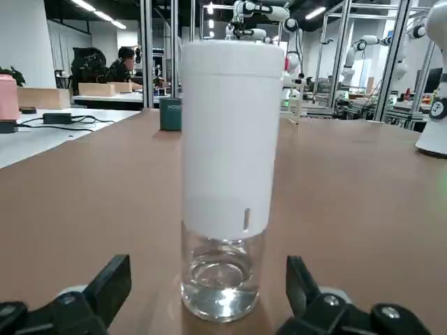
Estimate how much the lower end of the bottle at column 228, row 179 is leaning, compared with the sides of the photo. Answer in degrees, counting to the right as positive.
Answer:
-3
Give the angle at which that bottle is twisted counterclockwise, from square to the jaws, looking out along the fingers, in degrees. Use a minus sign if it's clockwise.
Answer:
-3
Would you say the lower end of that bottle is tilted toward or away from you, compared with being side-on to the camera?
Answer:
away
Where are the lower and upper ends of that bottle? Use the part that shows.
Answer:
column 221, row 322 and column 235, row 40
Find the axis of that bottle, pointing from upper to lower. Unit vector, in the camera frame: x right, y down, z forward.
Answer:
[-0.04, 0.94, 0.32]
